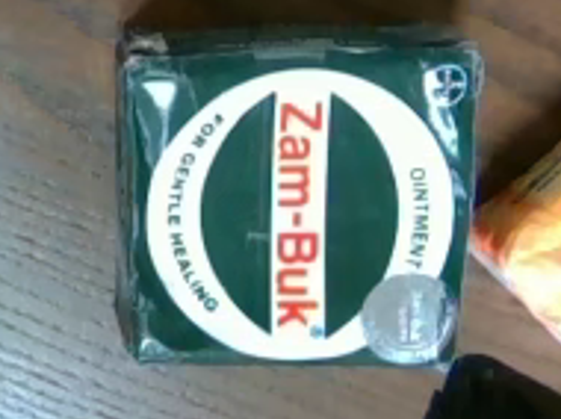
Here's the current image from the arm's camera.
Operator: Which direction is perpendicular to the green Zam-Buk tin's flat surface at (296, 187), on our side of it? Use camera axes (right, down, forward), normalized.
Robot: (0.20, 0.30, -0.93)
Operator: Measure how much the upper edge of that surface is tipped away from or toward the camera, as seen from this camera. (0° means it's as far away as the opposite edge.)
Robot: toward the camera by 16°
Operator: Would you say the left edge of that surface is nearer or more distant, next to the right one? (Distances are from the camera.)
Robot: nearer
